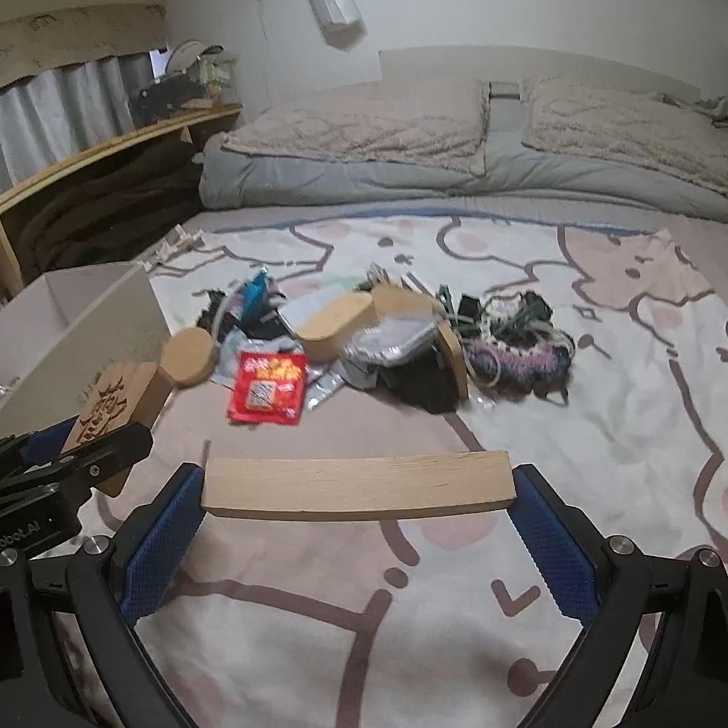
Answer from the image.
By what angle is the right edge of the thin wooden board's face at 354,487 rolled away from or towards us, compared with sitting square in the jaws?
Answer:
1 degree towards
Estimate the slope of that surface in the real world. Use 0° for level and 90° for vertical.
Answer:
15 degrees
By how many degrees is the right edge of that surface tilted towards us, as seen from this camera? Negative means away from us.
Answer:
1
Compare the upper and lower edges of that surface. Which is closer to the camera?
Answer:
Lower
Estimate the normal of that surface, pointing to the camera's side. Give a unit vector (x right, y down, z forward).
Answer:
x=0.00, y=-0.60, z=-0.80
